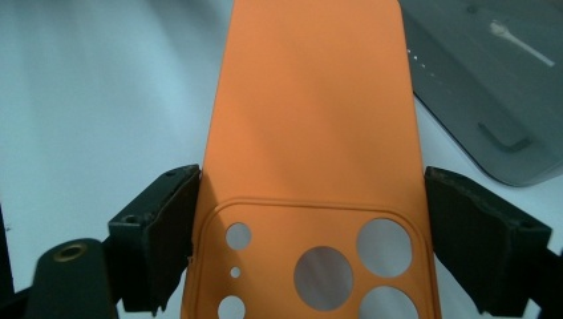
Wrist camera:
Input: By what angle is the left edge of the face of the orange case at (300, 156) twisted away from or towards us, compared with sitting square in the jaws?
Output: away by 1 degree
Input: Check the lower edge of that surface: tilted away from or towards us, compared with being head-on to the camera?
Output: towards
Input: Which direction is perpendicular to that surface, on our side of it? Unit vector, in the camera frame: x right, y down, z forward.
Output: (0.00, -0.37, -0.93)
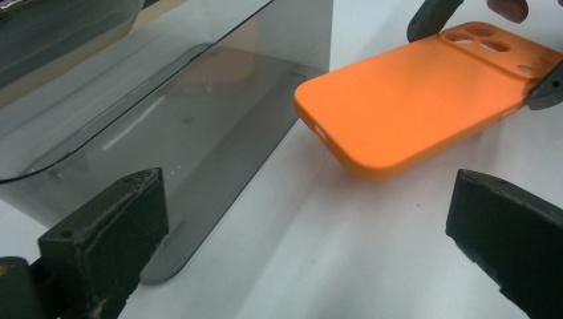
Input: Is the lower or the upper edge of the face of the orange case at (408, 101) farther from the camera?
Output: upper
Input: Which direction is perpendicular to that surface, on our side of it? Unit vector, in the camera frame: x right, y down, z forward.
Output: (-0.08, -0.64, -0.77)
